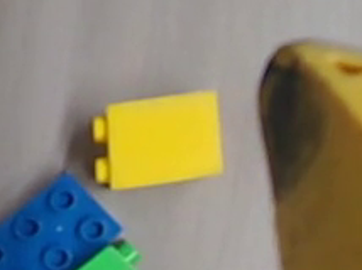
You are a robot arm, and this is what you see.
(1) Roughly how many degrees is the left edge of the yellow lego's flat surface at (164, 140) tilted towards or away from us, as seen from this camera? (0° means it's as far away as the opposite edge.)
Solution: 4° towards us
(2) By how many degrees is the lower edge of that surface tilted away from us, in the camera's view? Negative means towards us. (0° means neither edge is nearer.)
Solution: -4
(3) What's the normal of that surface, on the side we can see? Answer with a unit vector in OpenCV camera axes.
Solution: (0.09, -0.08, -0.99)
